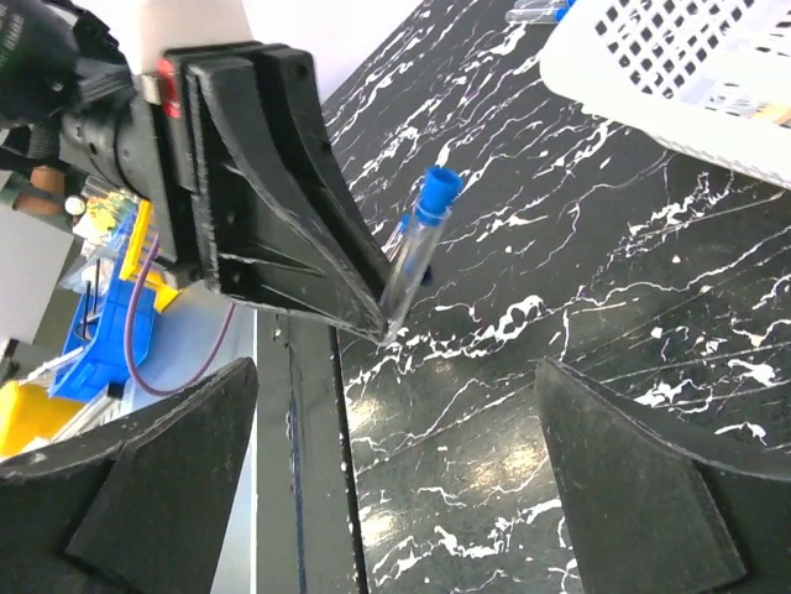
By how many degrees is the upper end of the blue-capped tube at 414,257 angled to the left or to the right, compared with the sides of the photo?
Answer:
To the right by 20 deg.
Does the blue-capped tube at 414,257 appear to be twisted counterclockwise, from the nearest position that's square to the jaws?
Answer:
No.
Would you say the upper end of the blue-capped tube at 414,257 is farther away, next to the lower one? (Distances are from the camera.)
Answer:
No.
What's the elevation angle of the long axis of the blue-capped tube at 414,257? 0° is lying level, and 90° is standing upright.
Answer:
33 deg.
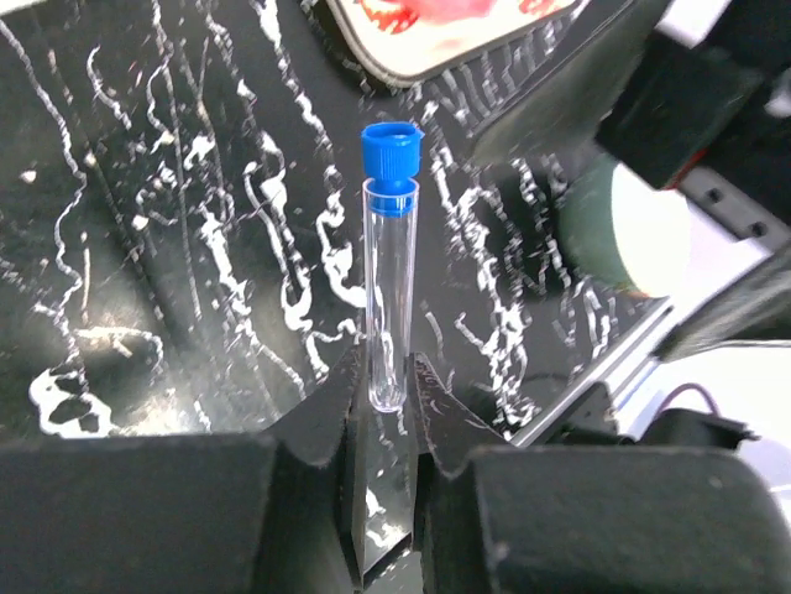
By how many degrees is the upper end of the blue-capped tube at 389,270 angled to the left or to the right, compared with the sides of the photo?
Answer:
To the right by 1 deg.
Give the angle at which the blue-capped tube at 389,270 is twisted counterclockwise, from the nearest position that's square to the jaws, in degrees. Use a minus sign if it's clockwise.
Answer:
-1
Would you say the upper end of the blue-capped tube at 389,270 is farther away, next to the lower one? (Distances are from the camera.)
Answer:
No.
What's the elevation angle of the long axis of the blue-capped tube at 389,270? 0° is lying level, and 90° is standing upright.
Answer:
33 deg.
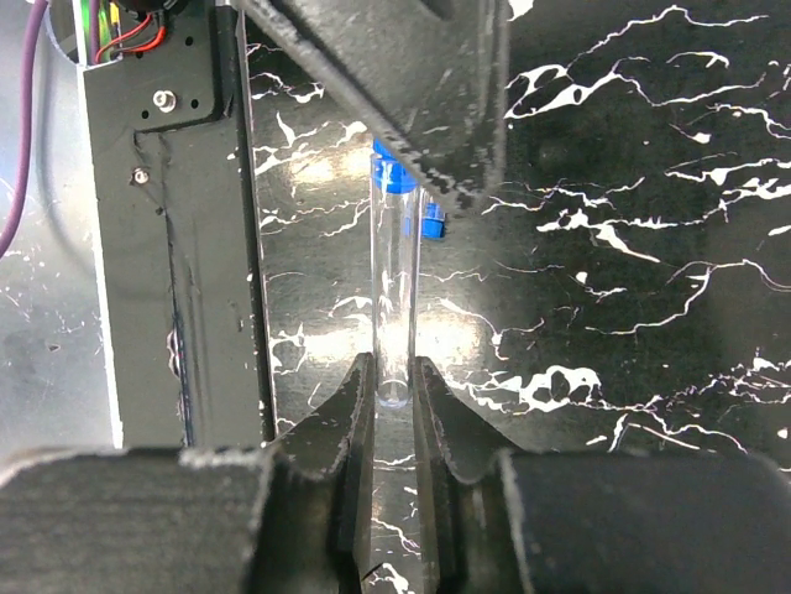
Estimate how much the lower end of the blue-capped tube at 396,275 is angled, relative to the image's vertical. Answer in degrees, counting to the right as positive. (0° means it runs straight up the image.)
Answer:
-1
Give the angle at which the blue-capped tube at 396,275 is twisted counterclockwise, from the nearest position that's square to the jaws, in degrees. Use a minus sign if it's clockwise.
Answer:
-2
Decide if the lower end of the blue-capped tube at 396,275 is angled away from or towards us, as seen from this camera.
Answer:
Away from us.
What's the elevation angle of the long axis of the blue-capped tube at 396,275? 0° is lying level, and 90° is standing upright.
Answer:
24 deg.
